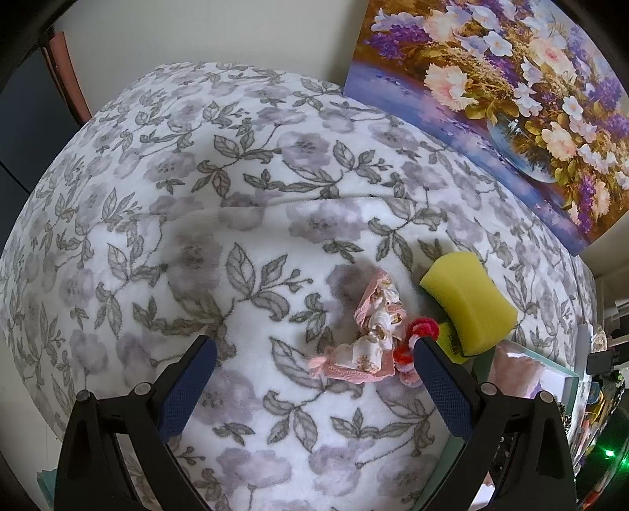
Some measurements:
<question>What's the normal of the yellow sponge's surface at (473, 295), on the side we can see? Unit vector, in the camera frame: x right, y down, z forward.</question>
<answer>x=0.02, y=-0.69, z=-0.72</answer>
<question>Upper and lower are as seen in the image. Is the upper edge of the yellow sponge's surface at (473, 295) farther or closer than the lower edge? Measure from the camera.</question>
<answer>farther</answer>
